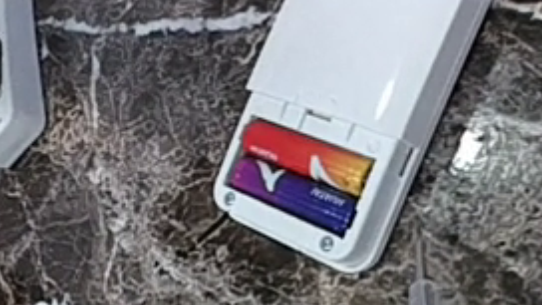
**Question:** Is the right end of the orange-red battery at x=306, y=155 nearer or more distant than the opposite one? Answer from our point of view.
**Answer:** Nearer.

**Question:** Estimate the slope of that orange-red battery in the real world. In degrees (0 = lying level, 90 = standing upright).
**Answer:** 0°.

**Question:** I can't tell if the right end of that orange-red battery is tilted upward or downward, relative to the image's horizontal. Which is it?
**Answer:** Down.

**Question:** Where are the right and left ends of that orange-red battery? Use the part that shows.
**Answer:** x=368, y=177 and x=243, y=134

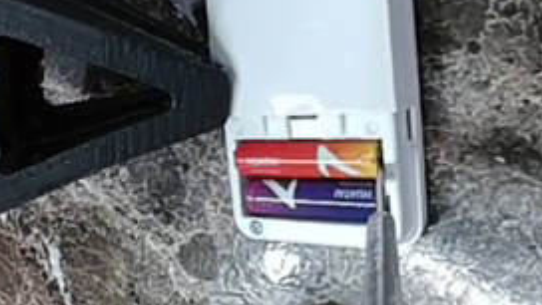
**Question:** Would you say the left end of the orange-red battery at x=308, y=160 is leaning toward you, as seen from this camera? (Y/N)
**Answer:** N

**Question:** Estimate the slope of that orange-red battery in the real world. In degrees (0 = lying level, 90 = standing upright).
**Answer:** 1°.

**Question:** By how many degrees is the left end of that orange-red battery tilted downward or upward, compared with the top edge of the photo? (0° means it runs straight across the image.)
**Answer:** 0°.

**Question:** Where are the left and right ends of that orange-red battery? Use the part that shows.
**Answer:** x=238, y=160 and x=379, y=160

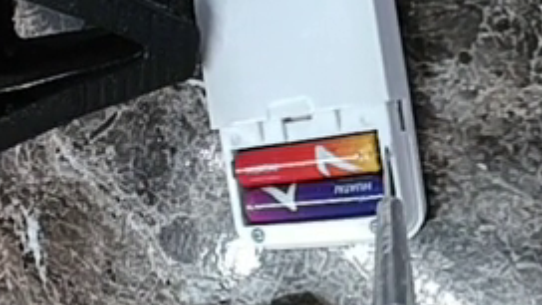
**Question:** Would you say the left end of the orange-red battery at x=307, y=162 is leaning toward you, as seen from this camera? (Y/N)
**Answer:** N

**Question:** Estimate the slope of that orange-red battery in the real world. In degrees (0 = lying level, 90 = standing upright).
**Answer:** 2°.

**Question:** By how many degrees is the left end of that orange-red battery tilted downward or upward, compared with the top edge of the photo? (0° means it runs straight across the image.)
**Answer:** Down by 8°.

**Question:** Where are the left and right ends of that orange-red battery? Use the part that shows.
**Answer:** x=235, y=171 and x=379, y=152

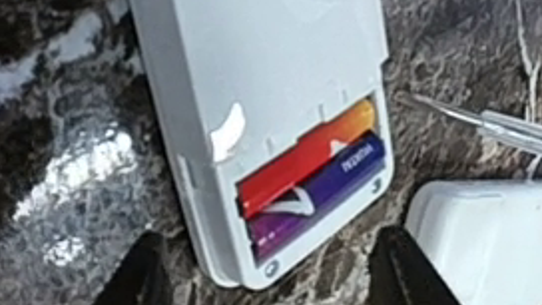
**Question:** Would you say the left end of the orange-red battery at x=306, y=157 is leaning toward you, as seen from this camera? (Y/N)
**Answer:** Y

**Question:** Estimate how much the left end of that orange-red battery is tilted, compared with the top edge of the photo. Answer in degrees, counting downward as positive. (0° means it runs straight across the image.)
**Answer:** 35

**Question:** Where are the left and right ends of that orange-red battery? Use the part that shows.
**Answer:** x=236, y=205 and x=375, y=107

